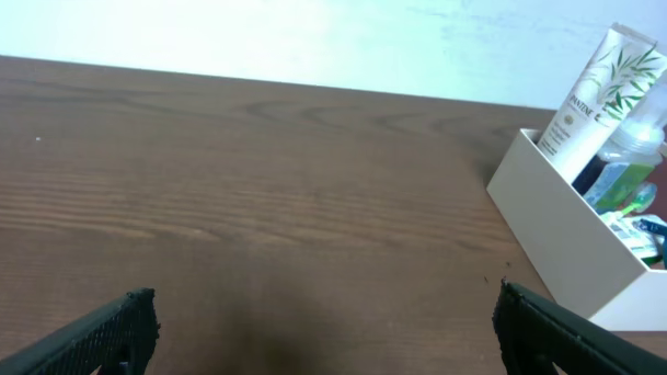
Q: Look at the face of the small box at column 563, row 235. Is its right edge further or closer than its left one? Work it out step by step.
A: Normal (right, down, forward): [-0.99, -0.02, -0.14]
Result: Closer.
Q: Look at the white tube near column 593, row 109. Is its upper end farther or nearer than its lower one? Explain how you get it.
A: Ends: upper column 649, row 31; lower column 547, row 173
Axis, lower to upper (right, down, forward): [0.24, -0.79, -0.57]
Result: Nearer.
